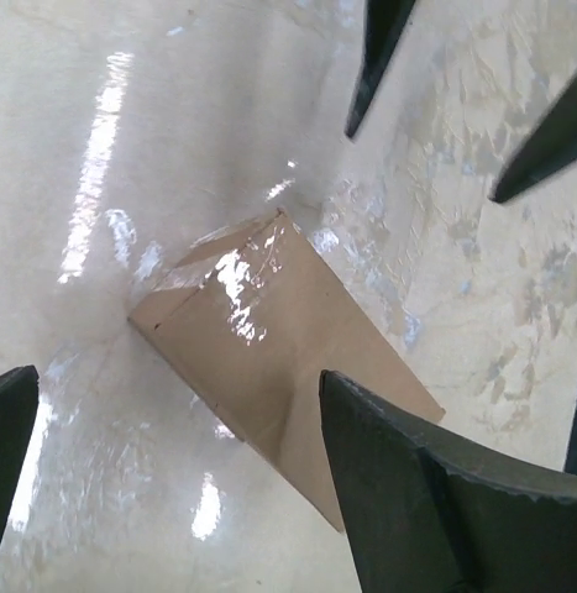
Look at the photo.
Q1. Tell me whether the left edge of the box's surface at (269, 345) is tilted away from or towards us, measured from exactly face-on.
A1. towards us

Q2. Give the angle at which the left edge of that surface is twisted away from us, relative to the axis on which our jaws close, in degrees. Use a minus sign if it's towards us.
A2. -12

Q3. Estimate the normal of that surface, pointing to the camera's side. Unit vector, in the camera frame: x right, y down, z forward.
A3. (0.40, 0.01, -0.92)

